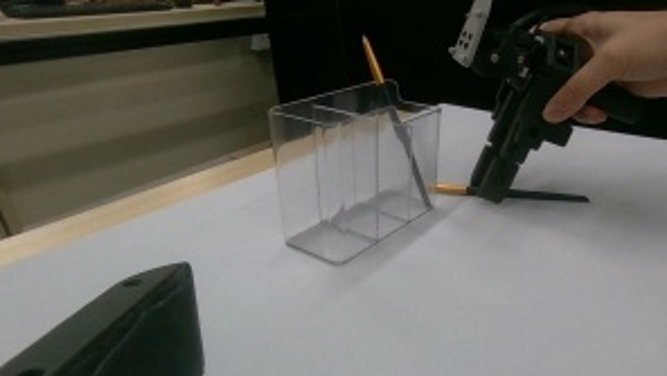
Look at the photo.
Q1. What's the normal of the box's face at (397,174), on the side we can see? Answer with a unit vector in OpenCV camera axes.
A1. [0.72, 0.25, -0.65]

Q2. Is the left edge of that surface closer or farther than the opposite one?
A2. closer

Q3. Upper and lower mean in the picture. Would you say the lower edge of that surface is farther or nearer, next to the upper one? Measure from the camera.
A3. farther

